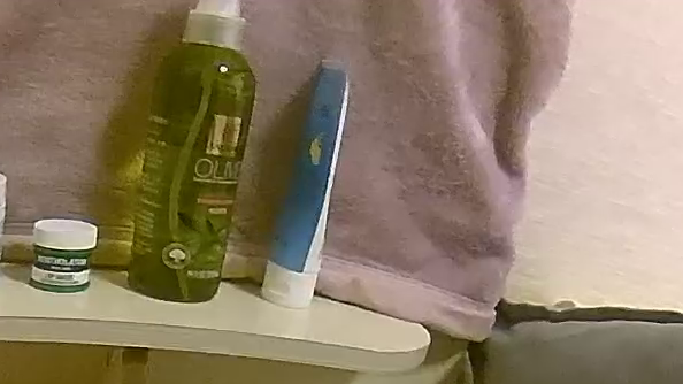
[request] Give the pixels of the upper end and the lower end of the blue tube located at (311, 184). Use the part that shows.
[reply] (338, 63) and (284, 306)
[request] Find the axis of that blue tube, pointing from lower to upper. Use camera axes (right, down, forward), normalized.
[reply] x=0.24, y=-0.97, z=-0.04
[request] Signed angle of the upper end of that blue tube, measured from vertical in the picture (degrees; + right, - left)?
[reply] 13
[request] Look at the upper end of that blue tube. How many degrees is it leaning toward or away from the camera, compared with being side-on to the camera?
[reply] toward by 2°
